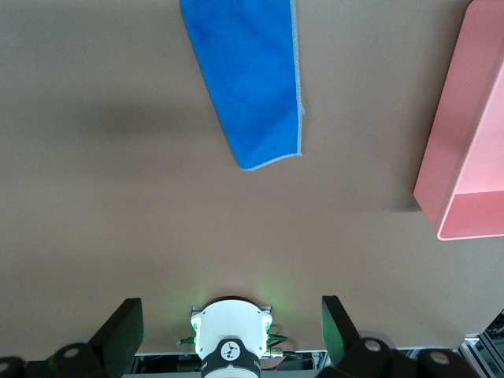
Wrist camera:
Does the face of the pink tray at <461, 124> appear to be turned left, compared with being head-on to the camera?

Yep

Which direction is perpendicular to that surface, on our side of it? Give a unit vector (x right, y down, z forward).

[-1.00, 0.03, 0.07]

